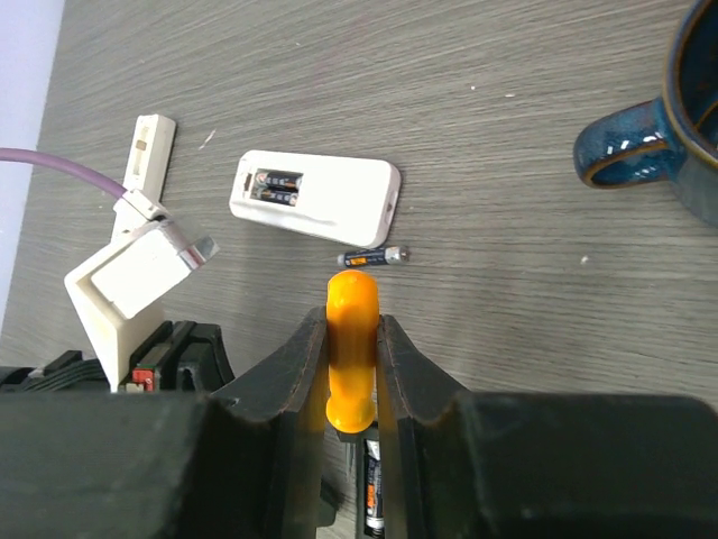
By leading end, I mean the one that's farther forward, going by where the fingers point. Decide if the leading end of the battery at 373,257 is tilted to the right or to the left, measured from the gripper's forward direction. left
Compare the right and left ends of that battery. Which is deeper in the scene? left
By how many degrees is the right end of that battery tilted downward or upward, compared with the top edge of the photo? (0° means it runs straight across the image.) up by 6°
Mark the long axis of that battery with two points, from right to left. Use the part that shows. 409,253 and 338,261
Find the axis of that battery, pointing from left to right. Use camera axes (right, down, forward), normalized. (0.84, -0.07, -0.54)
